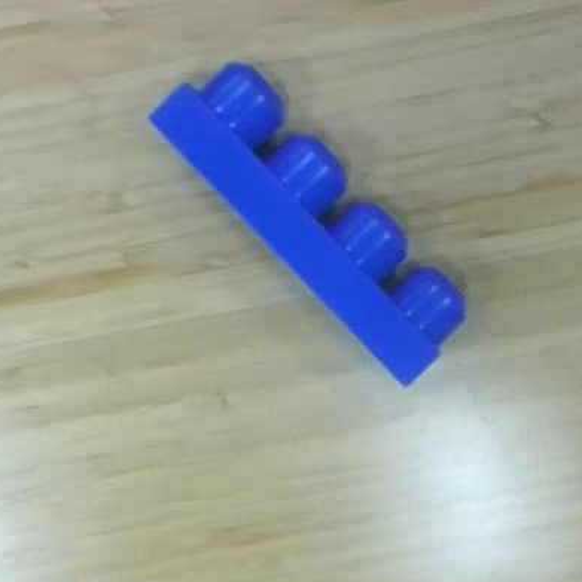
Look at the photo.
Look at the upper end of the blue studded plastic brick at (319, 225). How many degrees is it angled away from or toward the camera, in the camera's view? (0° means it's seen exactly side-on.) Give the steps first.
Ends: upper (187, 77); lower (437, 358)
Axis, lower to upper (right, down, forward): (-0.67, -0.74, 0.10)
Result: 7° away from the camera
